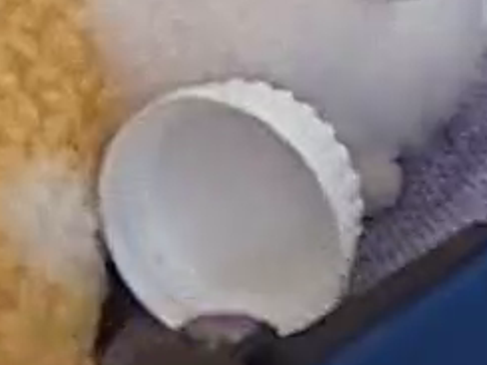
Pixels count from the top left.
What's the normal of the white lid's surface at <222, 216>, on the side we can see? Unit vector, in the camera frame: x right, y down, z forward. x=-0.32, y=0.22, z=-0.92
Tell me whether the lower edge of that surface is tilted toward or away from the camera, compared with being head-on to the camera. Away
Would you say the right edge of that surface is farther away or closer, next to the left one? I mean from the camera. Closer
